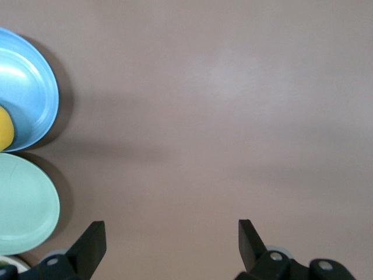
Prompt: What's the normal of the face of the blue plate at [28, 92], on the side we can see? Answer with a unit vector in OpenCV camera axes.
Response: x=0.08, y=0.20, z=-0.98

